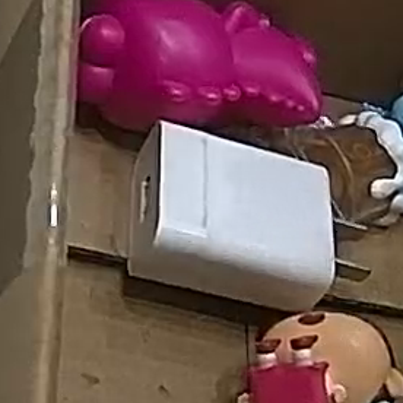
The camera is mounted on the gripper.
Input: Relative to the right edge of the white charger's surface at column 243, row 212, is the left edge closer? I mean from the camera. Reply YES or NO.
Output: YES
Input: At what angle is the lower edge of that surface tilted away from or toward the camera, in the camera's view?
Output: 29° toward the camera
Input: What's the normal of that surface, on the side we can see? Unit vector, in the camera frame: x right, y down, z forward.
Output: x=0.39, y=-0.44, z=-0.81
